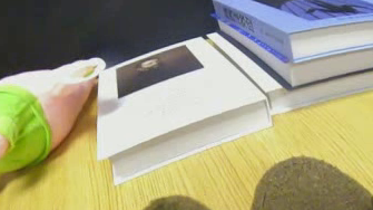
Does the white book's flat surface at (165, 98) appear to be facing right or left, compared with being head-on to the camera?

left

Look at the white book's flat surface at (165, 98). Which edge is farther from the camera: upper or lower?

the upper edge

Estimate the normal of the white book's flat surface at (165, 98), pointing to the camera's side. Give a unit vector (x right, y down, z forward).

[-0.29, -0.83, -0.48]

